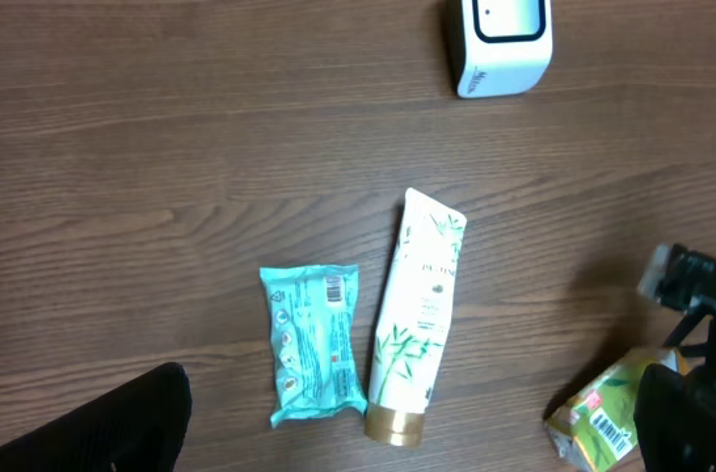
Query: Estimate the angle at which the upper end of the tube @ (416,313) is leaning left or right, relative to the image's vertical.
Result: right by 11 degrees
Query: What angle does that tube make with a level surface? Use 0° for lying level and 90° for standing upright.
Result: 2 degrees
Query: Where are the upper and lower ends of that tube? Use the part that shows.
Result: (438,193) and (391,444)
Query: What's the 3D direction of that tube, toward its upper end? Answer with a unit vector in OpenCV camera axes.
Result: (0.22, -0.95, 0.23)
